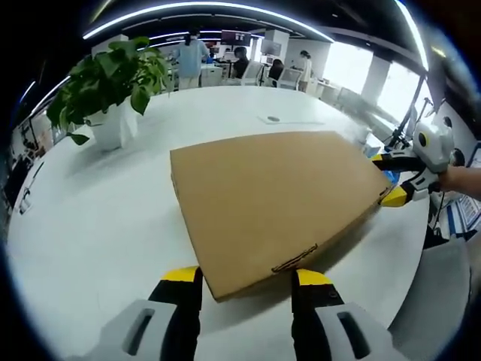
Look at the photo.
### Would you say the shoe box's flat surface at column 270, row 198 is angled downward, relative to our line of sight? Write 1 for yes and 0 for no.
0

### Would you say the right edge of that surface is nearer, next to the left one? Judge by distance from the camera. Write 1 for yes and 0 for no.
0

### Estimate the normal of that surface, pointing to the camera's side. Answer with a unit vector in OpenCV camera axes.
x=0.08, y=-0.70, z=-0.71

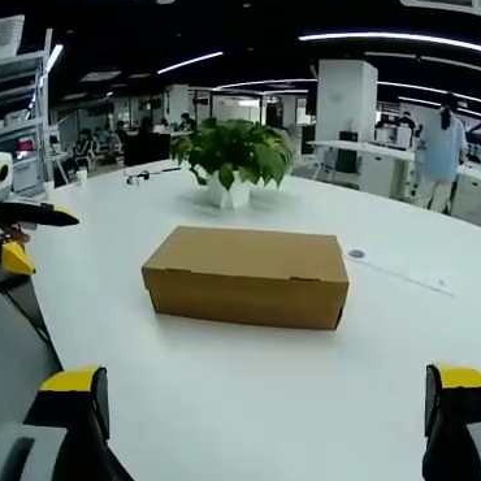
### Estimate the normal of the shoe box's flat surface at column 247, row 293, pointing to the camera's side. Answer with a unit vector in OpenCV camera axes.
x=-0.18, y=0.46, z=-0.87

